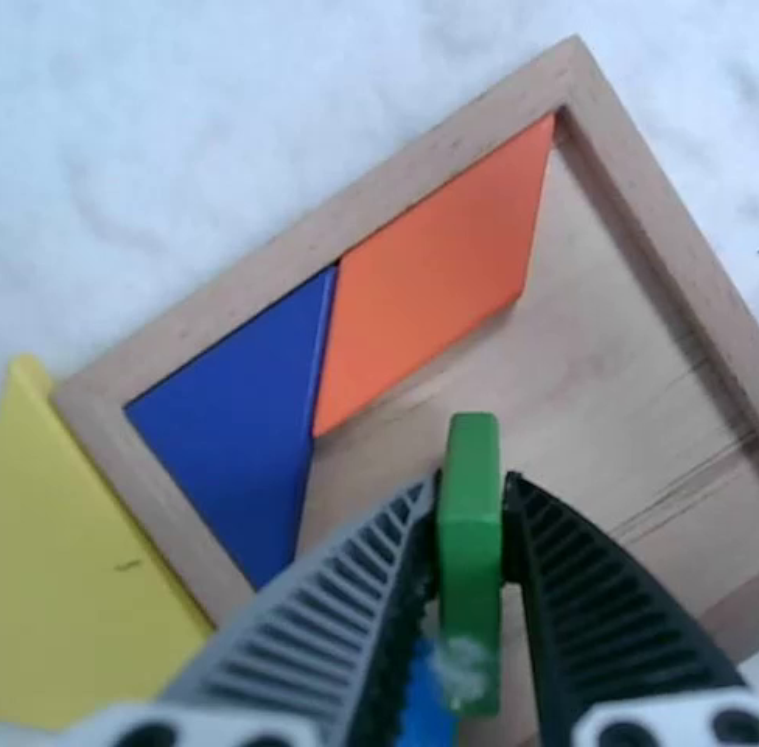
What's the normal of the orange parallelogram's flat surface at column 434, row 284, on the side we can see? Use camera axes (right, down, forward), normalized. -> (-0.10, 0.04, -0.99)
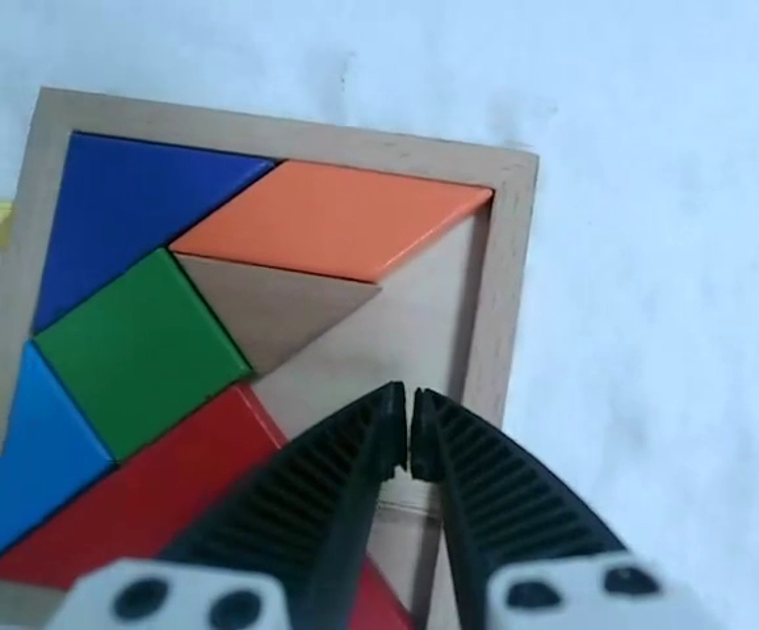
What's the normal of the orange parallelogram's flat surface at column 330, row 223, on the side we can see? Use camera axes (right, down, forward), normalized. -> (-0.05, -0.12, -0.99)
